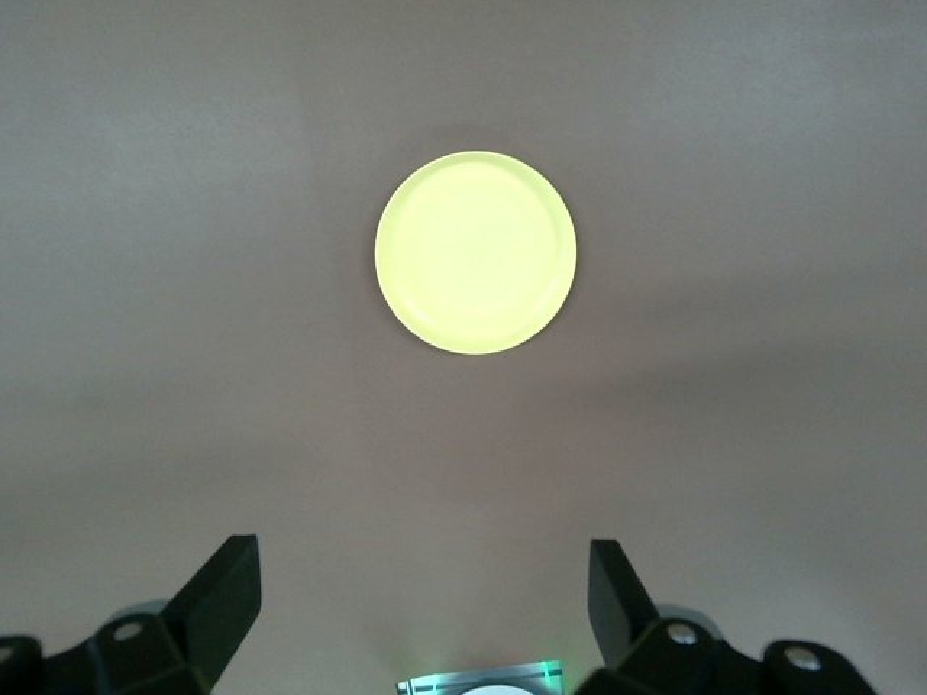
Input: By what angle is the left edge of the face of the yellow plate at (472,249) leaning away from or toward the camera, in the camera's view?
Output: 2° toward the camera
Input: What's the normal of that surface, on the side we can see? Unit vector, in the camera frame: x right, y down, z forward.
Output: [0.01, 0.26, -0.97]
